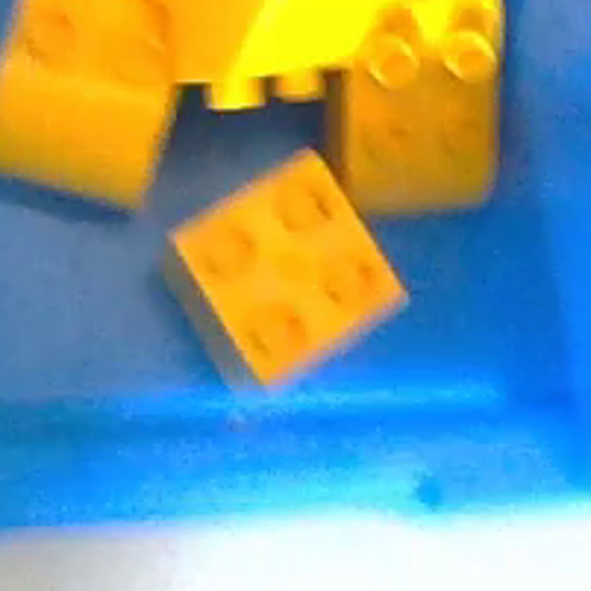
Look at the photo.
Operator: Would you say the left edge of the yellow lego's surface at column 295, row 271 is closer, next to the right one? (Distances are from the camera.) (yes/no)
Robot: Yes
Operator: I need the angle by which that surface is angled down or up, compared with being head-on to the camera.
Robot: 2° up
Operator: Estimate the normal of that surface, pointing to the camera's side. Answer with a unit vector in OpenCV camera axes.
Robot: x=0.19, y=-0.01, z=-0.98
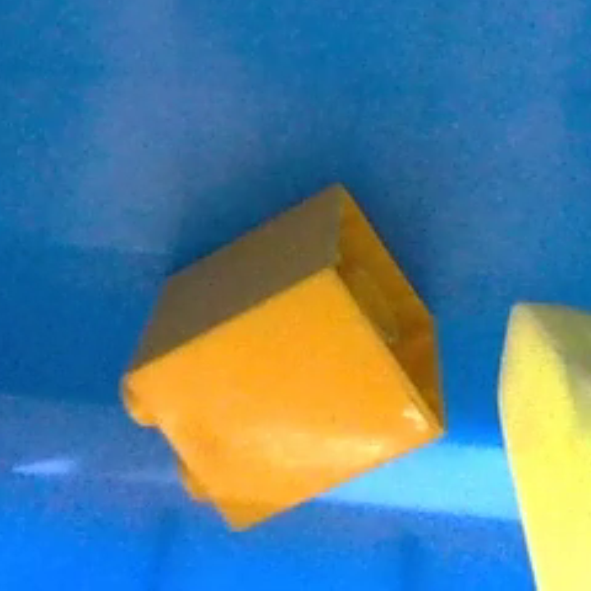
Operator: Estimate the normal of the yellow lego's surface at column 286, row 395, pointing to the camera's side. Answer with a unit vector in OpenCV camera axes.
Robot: x=-0.09, y=0.47, z=-0.88
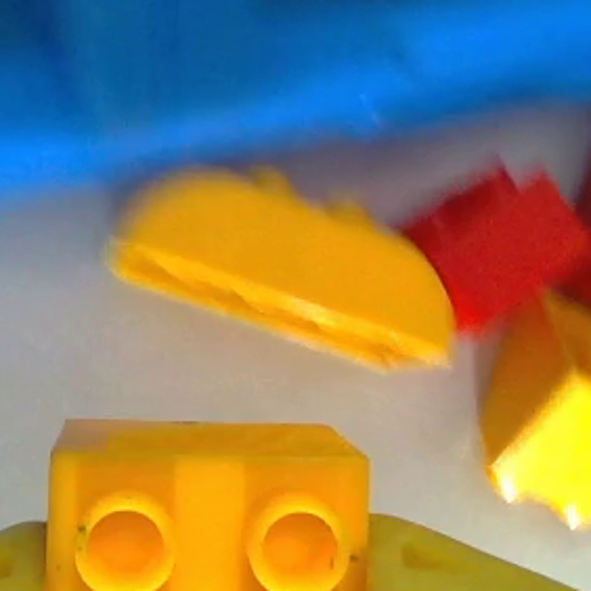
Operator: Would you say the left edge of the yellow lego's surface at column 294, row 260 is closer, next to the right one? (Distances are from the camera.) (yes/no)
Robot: Yes
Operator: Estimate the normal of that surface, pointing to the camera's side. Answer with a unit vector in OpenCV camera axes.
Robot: x=0.27, y=-0.09, z=-0.96
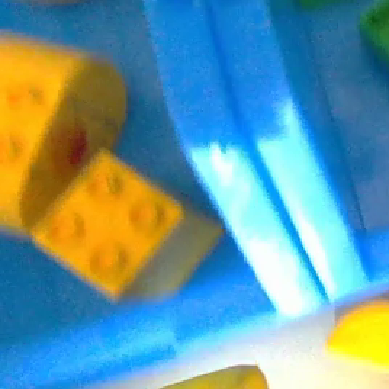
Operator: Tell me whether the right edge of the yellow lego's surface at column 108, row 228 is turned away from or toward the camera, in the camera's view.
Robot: Toward
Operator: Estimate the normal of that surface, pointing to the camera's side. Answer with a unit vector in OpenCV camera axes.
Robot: x=-0.35, y=-0.19, z=-0.92
